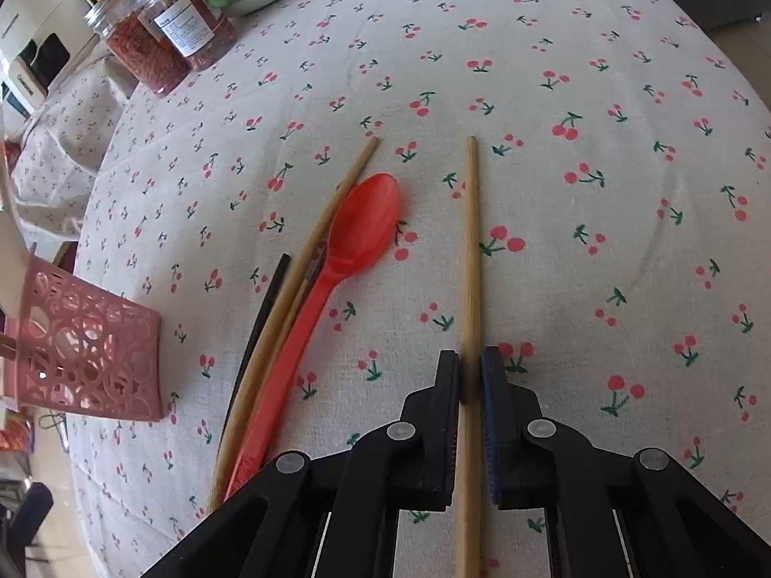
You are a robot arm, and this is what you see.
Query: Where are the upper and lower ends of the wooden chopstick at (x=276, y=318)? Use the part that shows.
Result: (x=375, y=136) and (x=212, y=513)
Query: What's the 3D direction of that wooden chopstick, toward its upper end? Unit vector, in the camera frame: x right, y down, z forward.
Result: [0.41, -0.90, 0.18]
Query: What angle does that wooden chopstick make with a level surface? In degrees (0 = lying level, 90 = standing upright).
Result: 4 degrees
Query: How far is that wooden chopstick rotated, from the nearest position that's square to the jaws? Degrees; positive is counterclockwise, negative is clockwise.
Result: -24
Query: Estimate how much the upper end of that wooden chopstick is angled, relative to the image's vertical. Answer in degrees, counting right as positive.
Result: 23
